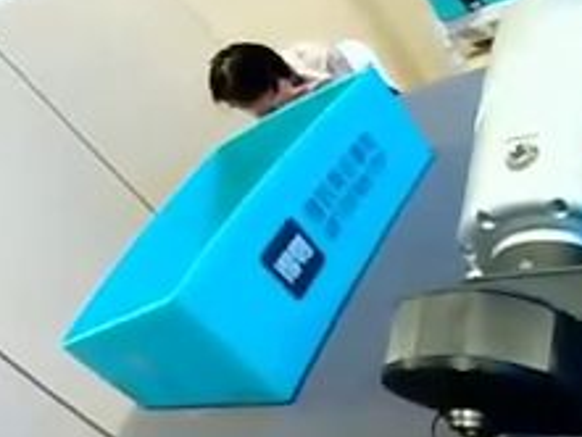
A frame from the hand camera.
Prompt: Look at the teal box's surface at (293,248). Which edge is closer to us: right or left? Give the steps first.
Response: Normal (right, down, forward): (0.63, -0.23, -0.74)
Result: Left

